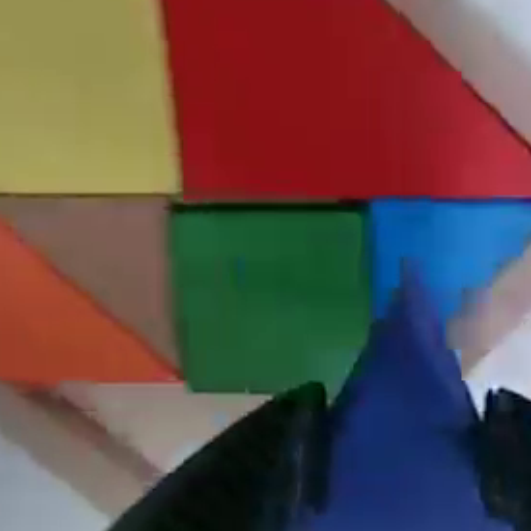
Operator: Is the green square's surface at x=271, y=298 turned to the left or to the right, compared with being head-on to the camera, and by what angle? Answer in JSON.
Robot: {"direction": "left", "degrees": 10}
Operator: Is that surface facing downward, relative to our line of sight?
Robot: yes
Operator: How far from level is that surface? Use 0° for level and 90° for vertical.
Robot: 1 degree
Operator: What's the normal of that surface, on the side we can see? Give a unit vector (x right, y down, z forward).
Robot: x=-0.18, y=0.31, z=-0.94
